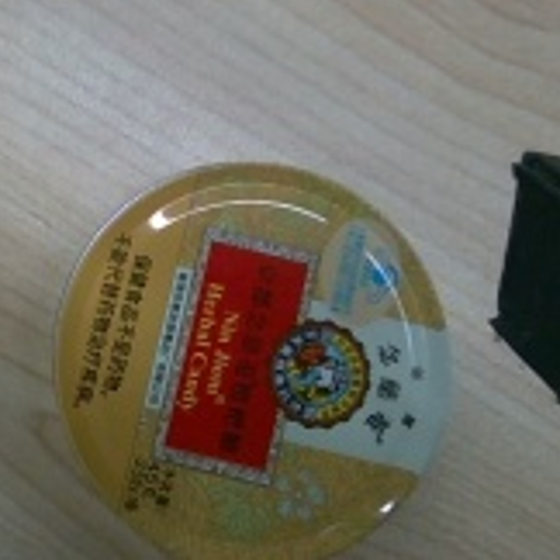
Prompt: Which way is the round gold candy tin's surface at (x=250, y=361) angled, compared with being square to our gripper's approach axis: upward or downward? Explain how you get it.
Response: Normal (right, down, forward): (0.19, 0.03, -0.98)
Fingers: (-0.14, -0.46, 0.88)
Result: up

